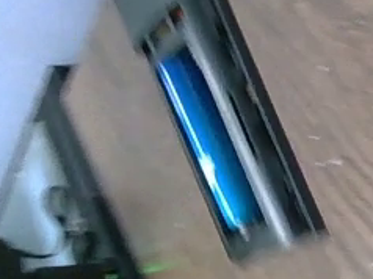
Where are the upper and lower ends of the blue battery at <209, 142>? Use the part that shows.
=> <172, 54> and <246, 229>
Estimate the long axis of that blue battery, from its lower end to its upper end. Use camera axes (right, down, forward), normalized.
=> [-0.36, -0.90, 0.25]
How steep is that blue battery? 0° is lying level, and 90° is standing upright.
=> 15 deg
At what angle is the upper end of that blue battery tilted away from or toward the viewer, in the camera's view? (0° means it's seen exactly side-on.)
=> 14 deg away
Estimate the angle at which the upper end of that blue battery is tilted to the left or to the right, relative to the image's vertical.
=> 23 deg left
